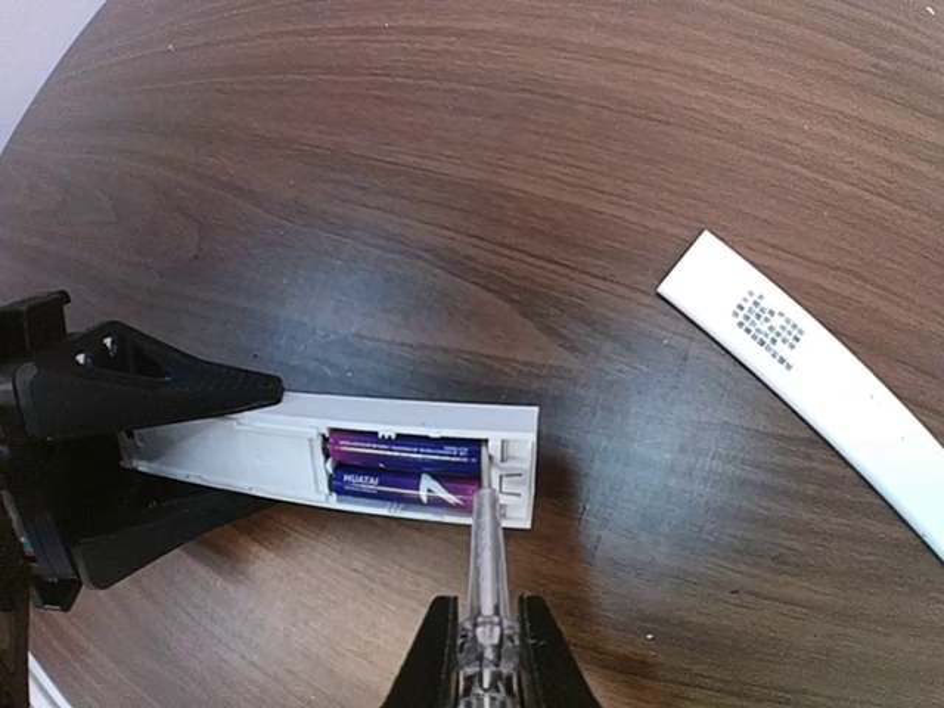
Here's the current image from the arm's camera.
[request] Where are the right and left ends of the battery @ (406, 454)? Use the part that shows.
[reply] (485, 460) and (327, 446)
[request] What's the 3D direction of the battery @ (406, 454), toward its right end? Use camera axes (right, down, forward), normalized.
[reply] (0.99, 0.04, -0.14)
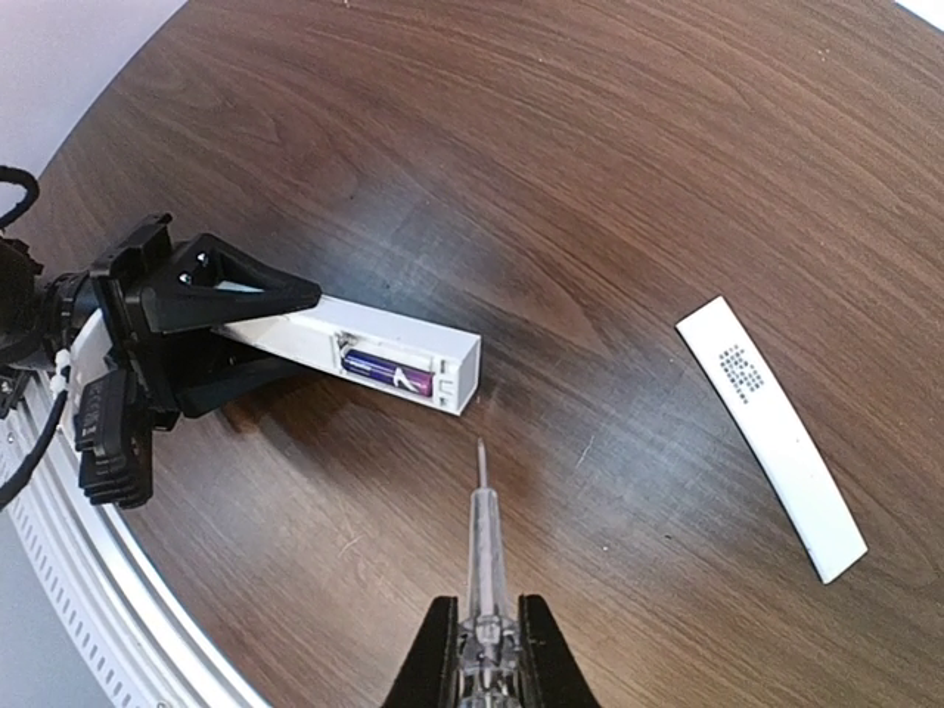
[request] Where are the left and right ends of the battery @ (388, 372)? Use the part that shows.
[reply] (342, 357) and (434, 387)
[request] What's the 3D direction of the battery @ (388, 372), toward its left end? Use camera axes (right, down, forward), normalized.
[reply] (-0.92, -0.27, 0.26)
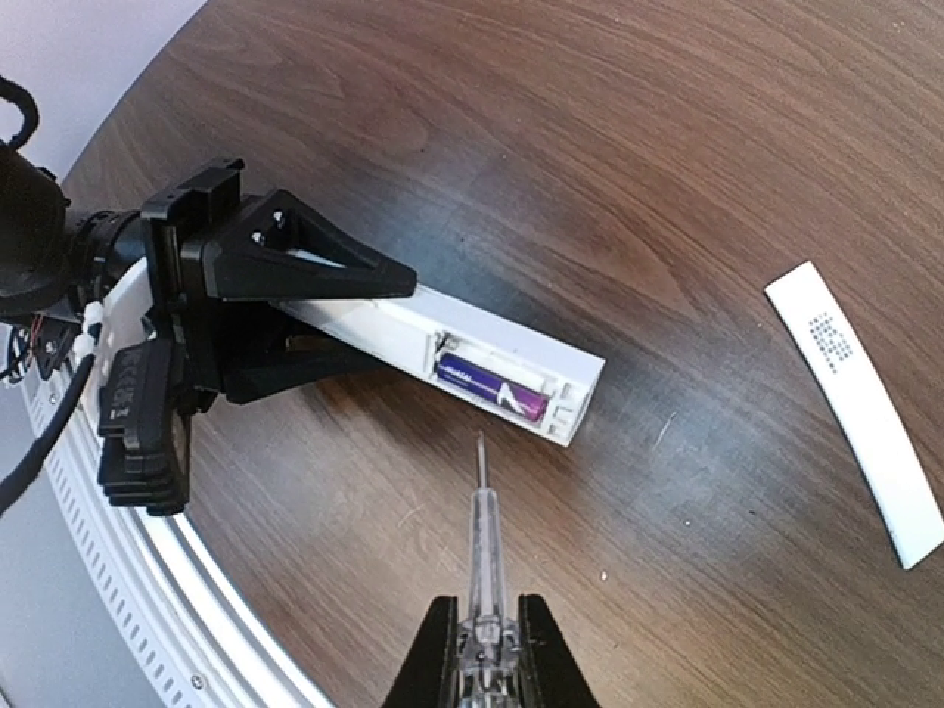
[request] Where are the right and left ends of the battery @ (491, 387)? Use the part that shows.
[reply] (545, 411) and (437, 362)
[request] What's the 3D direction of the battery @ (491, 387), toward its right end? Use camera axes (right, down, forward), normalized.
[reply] (0.88, 0.39, -0.28)
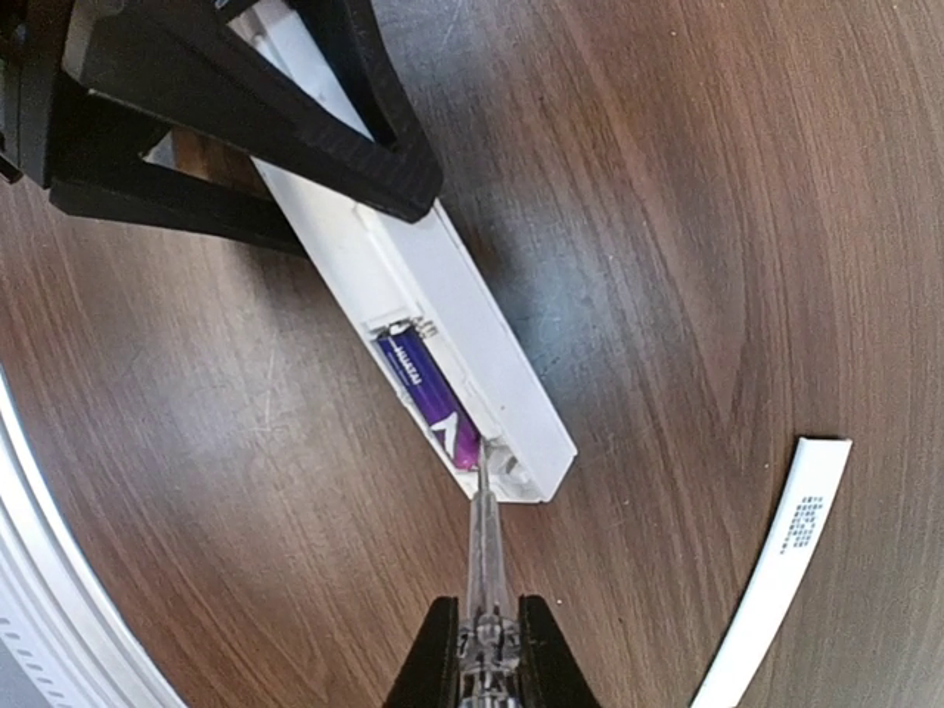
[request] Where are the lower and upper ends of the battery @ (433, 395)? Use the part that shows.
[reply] (478, 466) and (389, 324)
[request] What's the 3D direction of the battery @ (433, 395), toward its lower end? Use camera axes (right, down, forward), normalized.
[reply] (0.48, 0.83, 0.30)
